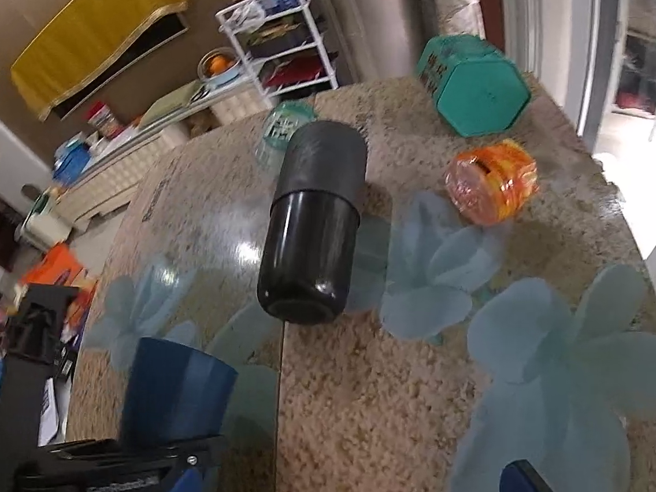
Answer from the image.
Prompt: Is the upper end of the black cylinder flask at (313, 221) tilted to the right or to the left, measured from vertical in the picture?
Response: Right.

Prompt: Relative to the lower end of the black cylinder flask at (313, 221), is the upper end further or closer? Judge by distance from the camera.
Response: Further.

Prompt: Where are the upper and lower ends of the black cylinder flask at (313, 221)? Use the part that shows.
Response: (334, 120) and (296, 324)

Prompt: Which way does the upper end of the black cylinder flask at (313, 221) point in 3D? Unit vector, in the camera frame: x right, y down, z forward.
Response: x=0.13, y=-0.88, z=0.45

